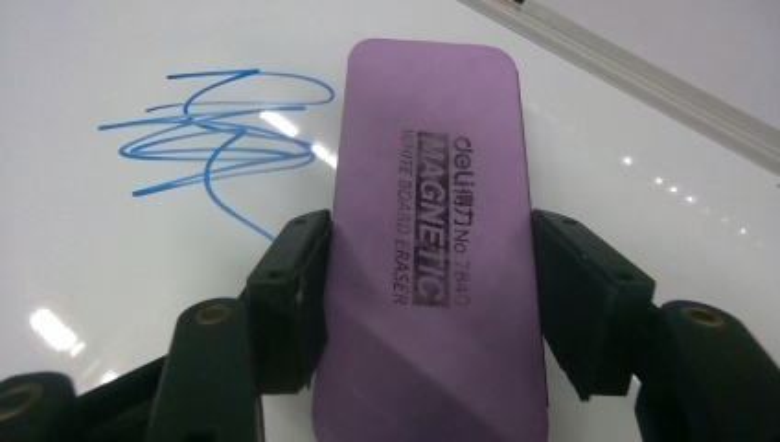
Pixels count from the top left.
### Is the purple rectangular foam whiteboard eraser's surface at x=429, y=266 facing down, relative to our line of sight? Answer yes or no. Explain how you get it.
Normal (right, down, forward): (-0.01, -0.29, -0.96)
Result: no

